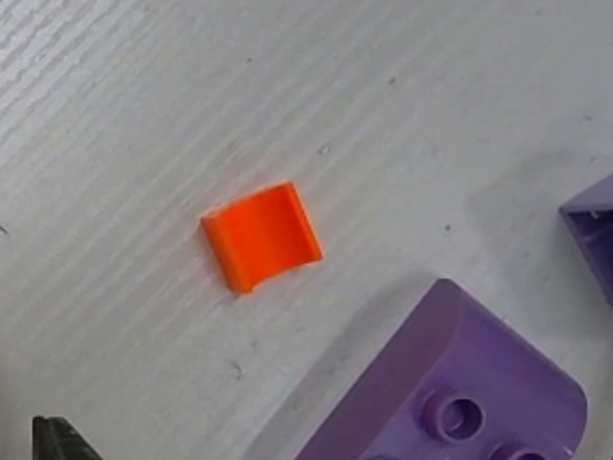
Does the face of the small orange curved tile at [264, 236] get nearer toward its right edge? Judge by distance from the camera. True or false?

false

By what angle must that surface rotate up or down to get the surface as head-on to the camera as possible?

turn it up by 8 degrees

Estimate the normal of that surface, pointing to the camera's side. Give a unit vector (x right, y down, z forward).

(0.22, 0.13, -0.97)

